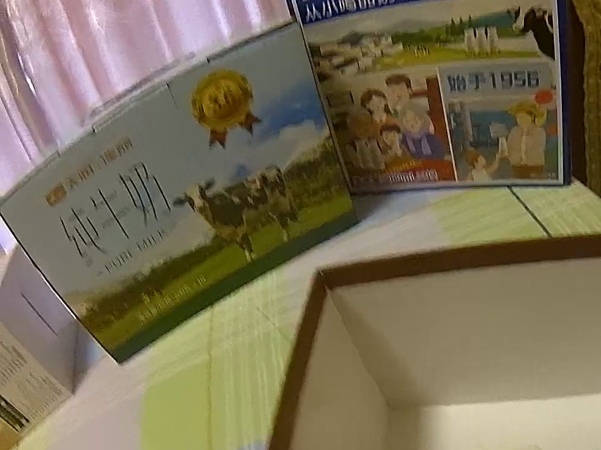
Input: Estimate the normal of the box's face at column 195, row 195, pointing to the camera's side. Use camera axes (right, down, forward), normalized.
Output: x=0.26, y=0.43, z=-0.87
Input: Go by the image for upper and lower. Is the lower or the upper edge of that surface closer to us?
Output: Upper.
